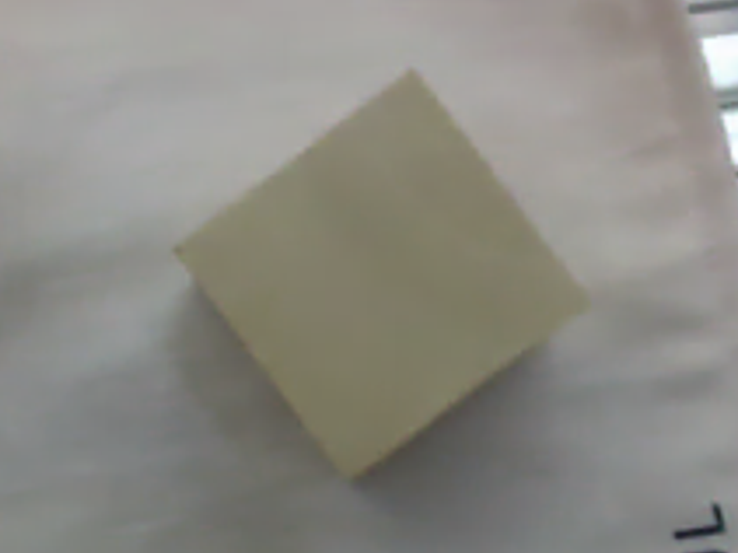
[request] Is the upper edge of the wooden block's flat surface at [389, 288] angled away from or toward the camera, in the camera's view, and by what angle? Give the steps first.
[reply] Normal (right, down, forward): (0.01, -0.12, -0.99)
Result: away from the camera by 6 degrees
